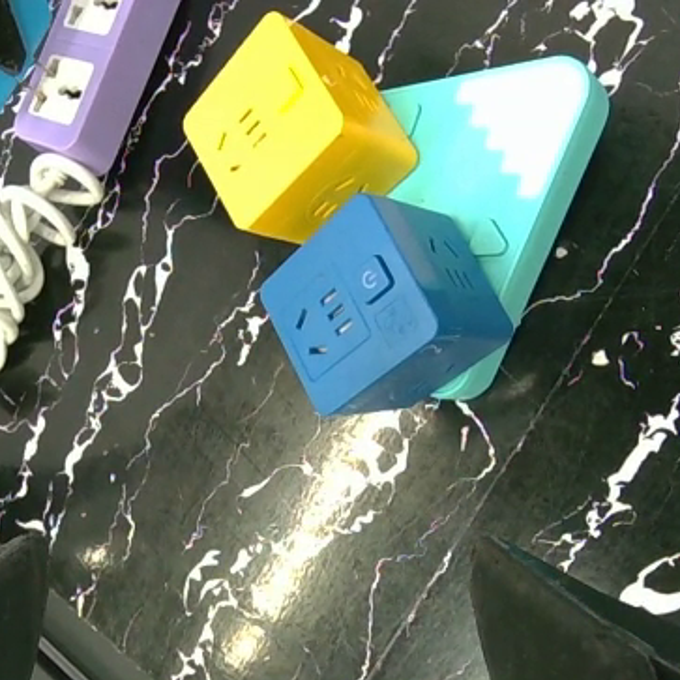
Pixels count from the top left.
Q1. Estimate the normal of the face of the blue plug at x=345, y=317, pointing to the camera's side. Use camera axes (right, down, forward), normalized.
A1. x=-0.60, y=-0.02, z=-0.80

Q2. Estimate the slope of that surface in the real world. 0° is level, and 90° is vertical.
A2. 18 deg

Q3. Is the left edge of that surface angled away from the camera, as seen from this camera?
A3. yes

